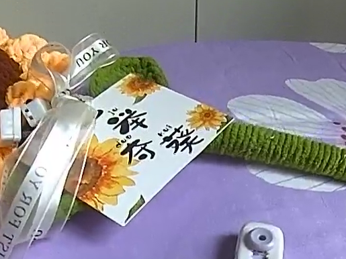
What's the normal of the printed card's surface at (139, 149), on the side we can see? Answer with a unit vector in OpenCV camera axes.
(0.03, -0.73, -0.68)
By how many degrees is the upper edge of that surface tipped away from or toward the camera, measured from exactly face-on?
away from the camera by 44 degrees
